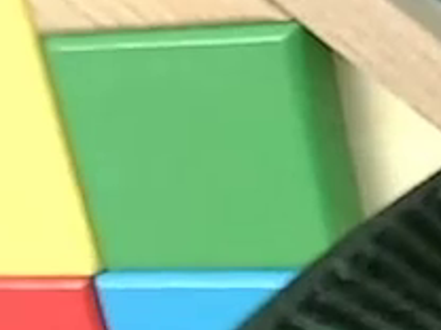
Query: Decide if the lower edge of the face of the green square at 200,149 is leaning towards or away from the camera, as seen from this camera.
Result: away
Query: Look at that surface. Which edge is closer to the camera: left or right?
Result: right
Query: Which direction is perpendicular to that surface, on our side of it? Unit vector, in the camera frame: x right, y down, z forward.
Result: [-0.44, 0.50, -0.75]
